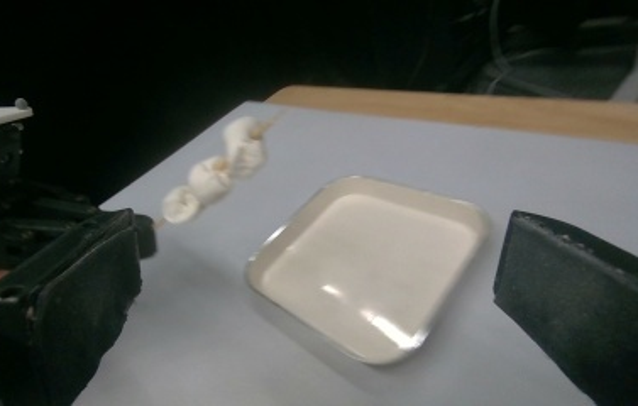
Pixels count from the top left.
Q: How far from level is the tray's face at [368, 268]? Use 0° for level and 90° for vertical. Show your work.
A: Normal (right, down, forward): (-0.27, -0.74, -0.61)
Up: (-0.27, -0.74, -0.62)
Result: 0°
